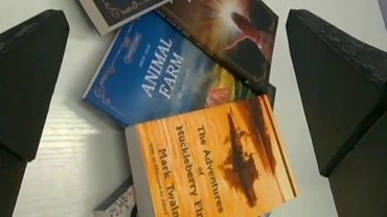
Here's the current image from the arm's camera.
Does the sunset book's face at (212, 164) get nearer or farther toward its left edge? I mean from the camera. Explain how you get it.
Normal (right, down, forward): (0.62, -0.20, -0.76)
Result: nearer

